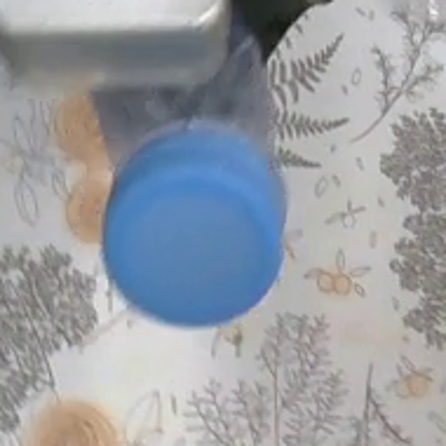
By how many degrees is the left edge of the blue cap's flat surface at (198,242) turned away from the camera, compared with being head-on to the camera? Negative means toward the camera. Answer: 2
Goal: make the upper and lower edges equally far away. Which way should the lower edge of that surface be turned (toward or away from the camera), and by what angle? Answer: Turn it 21° toward the camera
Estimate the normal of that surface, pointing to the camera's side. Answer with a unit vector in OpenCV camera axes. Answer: [-0.01, 0.34, -0.94]
